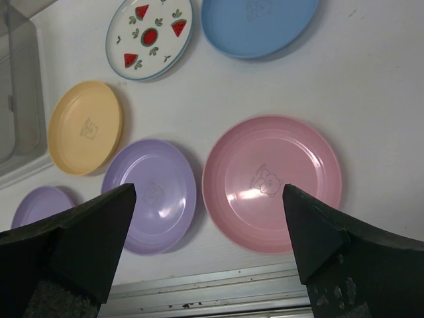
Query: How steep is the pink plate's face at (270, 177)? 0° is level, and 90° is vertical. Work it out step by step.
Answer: Normal (right, down, forward): x=-0.38, y=-0.13, z=-0.91
Up: x=-0.39, y=-0.13, z=-0.91
Result: 0°
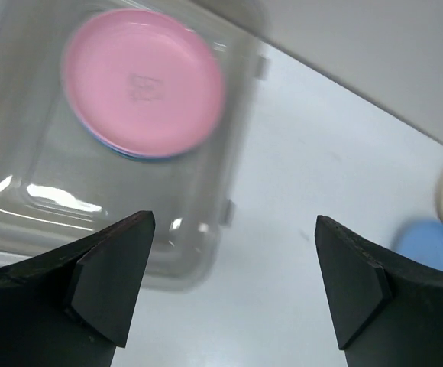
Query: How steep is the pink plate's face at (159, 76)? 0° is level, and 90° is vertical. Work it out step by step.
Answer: Normal (right, down, forward): x=0.21, y=-0.10, z=-0.97
Up: x=0.32, y=-0.08, z=-0.94
Result: 7°
